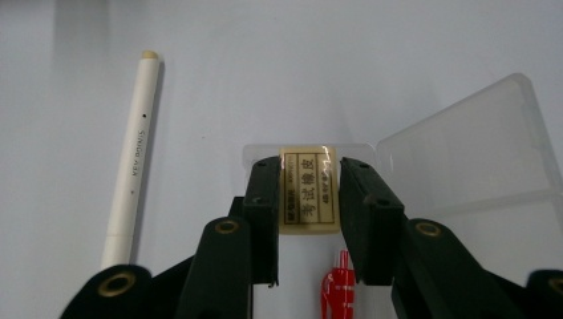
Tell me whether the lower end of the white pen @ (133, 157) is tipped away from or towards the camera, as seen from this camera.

Towards

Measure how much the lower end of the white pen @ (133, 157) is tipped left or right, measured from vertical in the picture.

Left by 10°

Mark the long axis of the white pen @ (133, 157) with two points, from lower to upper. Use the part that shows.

(114, 269) and (152, 51)

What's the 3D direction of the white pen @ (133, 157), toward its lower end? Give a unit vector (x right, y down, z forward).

[-0.01, 0.95, -0.32]

